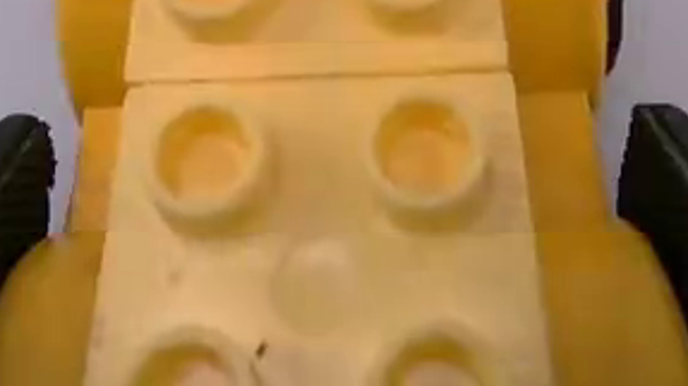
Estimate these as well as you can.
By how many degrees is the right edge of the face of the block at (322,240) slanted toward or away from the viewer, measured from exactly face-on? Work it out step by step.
Normal (right, down, forward): x=-0.04, y=-0.27, z=-0.96
Result: 4 degrees toward
